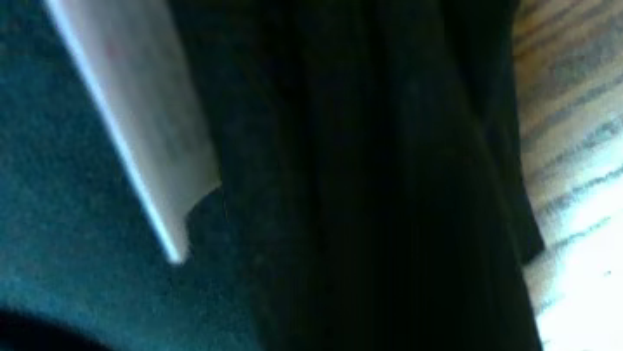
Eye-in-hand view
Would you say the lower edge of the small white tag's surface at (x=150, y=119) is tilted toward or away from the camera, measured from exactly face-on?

away from the camera

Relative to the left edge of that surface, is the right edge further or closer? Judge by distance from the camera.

closer

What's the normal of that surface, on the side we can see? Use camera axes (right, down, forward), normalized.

x=-0.19, y=0.39, z=-0.90

